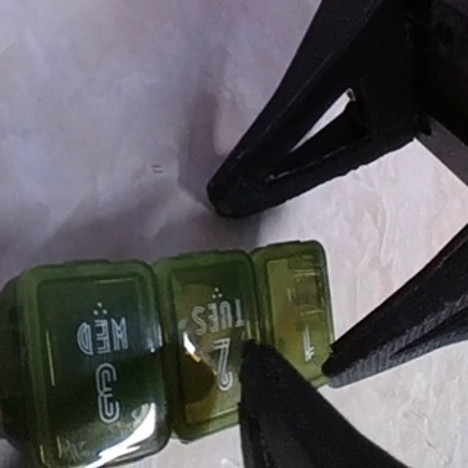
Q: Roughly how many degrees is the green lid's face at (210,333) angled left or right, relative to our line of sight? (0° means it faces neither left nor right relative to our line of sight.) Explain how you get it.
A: Normal (right, down, forward): (0.67, -0.16, -0.73)
Result: 40° right.
